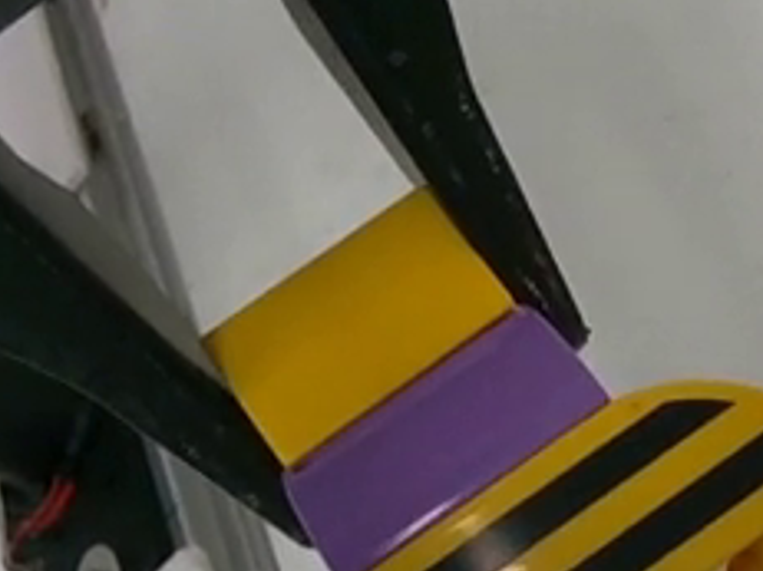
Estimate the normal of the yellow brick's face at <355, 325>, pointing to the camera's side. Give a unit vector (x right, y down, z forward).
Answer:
(-0.27, -0.42, -0.87)
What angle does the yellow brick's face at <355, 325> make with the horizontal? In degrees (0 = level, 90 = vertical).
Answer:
31 degrees.
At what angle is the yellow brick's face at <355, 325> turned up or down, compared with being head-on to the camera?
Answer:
24 degrees up.
